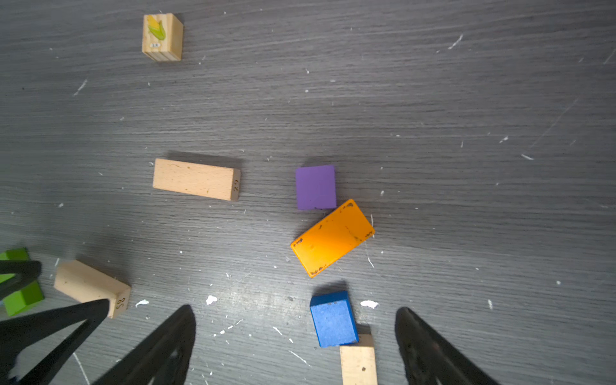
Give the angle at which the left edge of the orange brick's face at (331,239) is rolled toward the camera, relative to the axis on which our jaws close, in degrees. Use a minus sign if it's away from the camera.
-11
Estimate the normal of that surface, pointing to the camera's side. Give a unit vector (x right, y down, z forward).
(-0.13, 0.00, -0.99)
